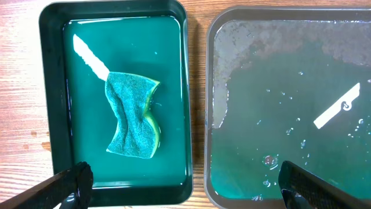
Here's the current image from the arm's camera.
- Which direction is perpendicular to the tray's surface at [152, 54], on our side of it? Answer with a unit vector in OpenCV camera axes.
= x=0.00, y=0.08, z=-1.00
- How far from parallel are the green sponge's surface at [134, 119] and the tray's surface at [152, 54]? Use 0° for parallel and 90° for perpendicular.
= 1 degree
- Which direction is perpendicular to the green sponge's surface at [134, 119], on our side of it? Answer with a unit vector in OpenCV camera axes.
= x=0.00, y=0.07, z=-1.00
